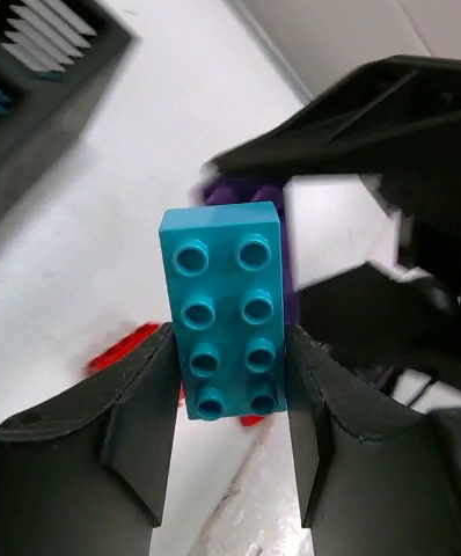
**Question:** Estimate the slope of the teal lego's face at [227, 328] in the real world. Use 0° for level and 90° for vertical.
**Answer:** 54°

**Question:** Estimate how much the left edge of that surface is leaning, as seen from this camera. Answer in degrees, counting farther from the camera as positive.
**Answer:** 0

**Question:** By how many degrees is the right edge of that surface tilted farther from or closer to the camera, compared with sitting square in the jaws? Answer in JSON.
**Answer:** {"direction": "farther", "degrees": 2}

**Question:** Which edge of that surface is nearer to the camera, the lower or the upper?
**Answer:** upper

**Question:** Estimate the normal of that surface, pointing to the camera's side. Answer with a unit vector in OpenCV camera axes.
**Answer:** (0.00, 0.39, -0.92)

